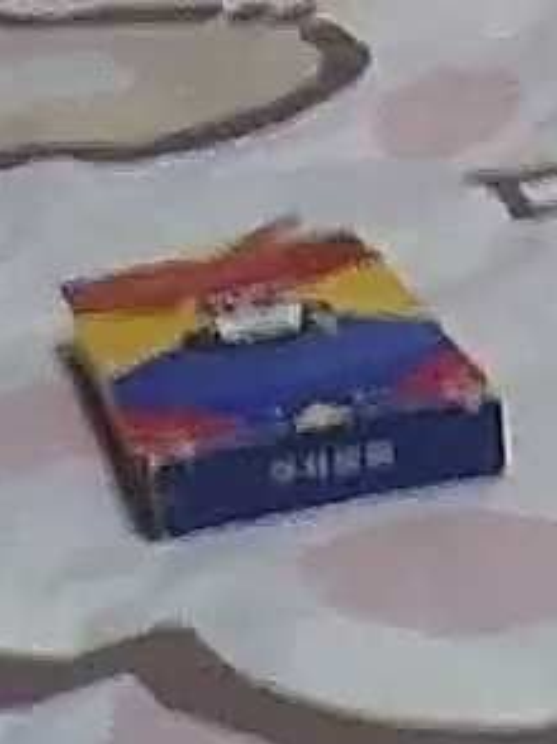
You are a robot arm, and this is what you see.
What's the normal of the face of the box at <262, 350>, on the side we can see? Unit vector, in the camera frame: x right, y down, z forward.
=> x=-0.15, y=-0.89, z=-0.43
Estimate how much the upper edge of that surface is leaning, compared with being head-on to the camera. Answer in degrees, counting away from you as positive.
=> 65
